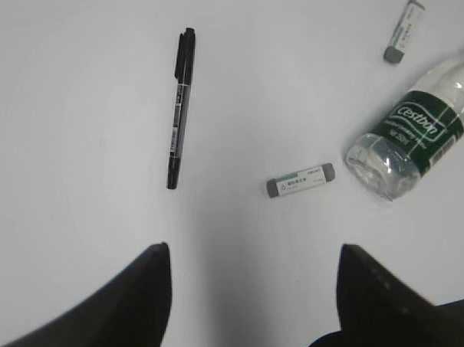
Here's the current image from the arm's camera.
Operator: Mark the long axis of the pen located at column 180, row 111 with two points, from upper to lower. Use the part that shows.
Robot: column 189, row 28 and column 172, row 189
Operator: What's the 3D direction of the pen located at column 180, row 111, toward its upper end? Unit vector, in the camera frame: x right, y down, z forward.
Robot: x=0.11, y=-0.99, z=-0.05
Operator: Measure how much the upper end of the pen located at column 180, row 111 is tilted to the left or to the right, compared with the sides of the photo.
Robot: to the right by 6 degrees
